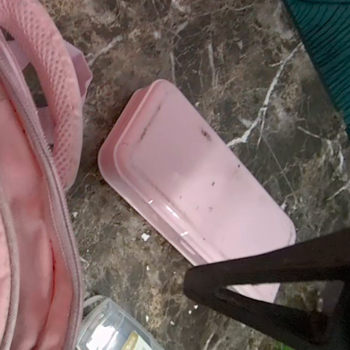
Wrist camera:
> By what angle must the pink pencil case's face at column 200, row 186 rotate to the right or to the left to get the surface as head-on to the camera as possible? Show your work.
Normal (right, down, forward): (0.69, -0.11, -0.71)
Result: turn it left by 48 degrees
